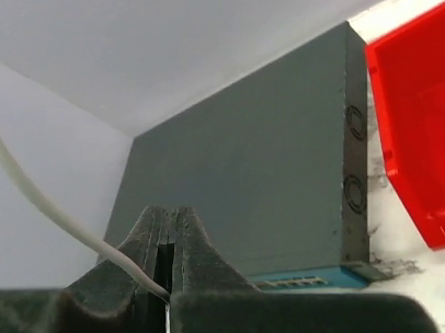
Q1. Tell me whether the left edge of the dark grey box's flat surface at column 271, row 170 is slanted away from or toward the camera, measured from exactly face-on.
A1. away

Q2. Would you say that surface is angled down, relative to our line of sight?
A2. no

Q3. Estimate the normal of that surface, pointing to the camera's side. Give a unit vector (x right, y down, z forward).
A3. [-0.71, -0.44, -0.56]

